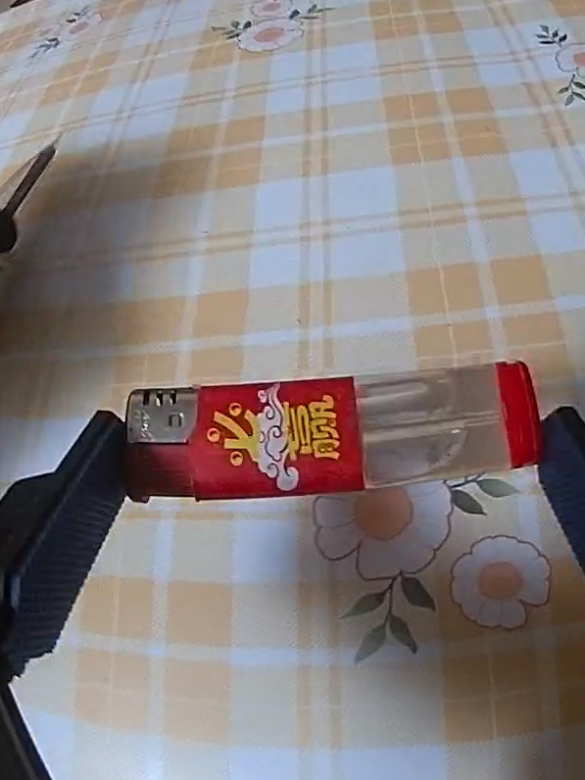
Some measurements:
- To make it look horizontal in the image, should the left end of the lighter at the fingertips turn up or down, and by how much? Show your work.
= Ends: left (124, 451); right (537, 408)
Result: turn it up by 6°
